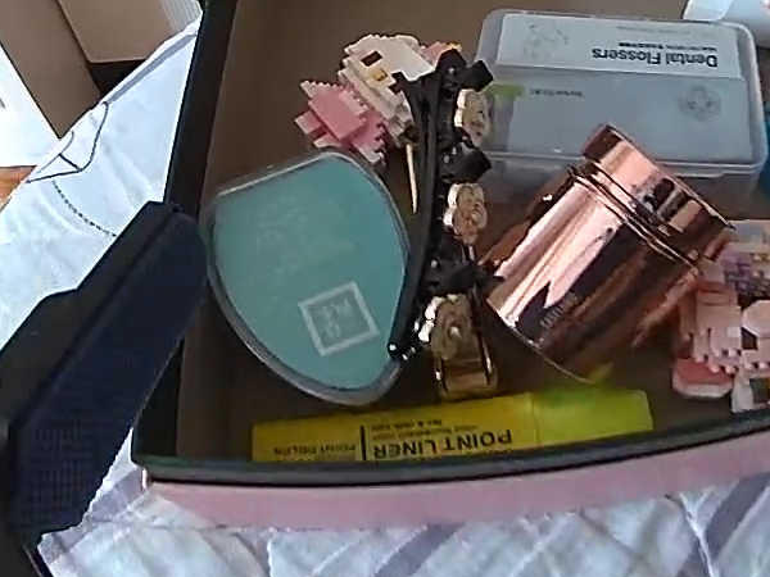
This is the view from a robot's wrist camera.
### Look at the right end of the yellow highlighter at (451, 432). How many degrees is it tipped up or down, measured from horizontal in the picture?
up by 6°

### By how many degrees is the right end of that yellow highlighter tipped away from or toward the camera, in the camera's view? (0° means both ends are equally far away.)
toward by 7°

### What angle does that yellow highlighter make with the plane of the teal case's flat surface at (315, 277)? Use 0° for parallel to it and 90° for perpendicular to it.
3°

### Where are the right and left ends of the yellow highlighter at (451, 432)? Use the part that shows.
(650, 402) and (250, 443)

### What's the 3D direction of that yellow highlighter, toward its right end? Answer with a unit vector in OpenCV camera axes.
[0.98, -0.11, -0.17]

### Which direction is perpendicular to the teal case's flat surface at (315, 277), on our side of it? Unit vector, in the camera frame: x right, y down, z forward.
[-0.14, -0.36, -0.92]

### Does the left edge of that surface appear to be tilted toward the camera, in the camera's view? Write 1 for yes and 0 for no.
0

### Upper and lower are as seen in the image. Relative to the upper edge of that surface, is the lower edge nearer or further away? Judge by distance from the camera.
nearer

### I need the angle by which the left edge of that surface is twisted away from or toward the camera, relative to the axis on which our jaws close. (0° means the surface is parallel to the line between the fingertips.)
0°

